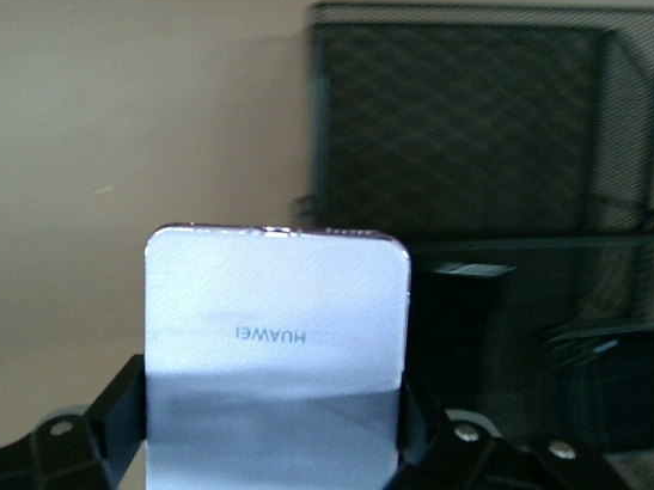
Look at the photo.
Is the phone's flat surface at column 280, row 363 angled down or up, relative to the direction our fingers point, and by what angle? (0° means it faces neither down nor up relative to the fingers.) up by 5°
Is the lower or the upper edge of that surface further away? lower
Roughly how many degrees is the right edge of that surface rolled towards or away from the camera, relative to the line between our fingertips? towards by 3°
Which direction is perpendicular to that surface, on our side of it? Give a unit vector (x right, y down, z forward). (-0.01, 0.12, -0.99)
